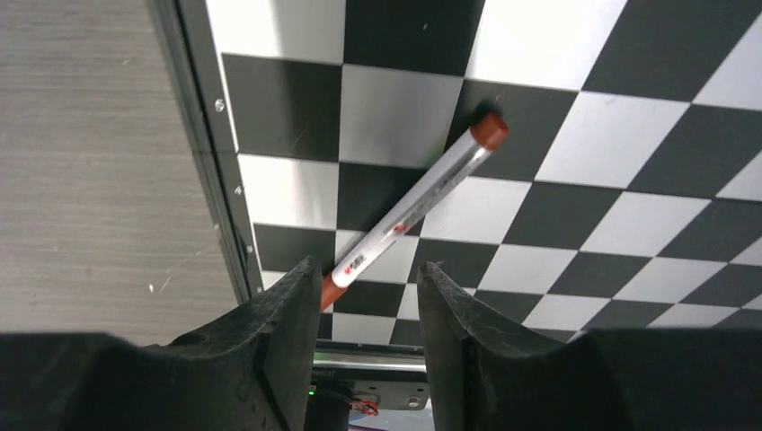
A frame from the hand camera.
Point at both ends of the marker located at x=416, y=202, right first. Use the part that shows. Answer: x=503, y=116 and x=334, y=284
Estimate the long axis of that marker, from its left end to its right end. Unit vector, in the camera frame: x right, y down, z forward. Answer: (0.55, -0.58, -0.60)
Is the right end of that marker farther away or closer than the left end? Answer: closer
